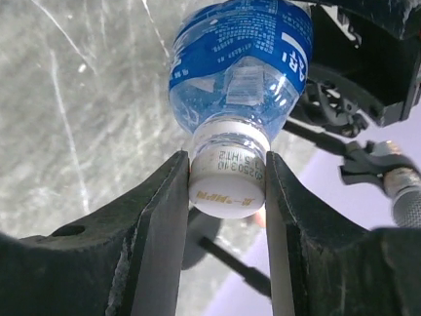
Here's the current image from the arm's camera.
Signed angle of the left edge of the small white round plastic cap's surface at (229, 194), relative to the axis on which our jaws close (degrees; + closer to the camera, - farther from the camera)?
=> 0
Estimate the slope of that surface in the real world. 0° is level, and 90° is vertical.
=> 53 deg.
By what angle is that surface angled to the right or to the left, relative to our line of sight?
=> To the left by 3 deg.
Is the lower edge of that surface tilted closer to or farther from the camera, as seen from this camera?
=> Farther from the camera.
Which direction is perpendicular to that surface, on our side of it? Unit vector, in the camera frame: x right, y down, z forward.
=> x=-0.07, y=0.68, z=-0.73
